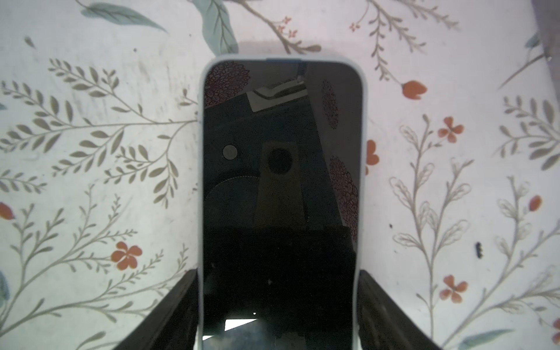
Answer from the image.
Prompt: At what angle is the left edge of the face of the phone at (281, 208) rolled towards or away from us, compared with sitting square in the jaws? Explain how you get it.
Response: Normal (right, down, forward): [0.02, 0.03, -1.00]
Line between the fingertips: [1.00, 0.00, 0.02]
Result: 0 degrees

